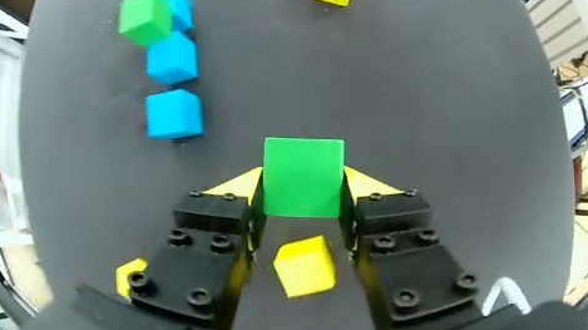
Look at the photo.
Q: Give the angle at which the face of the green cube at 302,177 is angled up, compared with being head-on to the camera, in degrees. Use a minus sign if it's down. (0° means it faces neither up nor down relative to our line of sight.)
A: -9
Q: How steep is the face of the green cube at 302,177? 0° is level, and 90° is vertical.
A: 3°
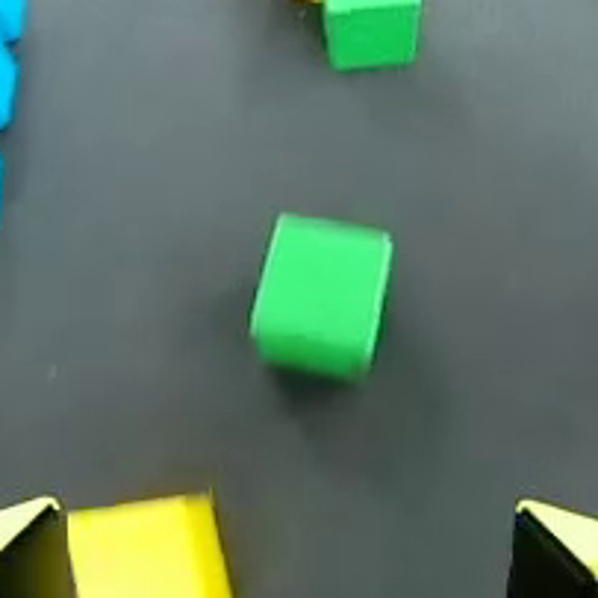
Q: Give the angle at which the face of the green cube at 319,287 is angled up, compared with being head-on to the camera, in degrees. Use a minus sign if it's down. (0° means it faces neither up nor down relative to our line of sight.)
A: 20
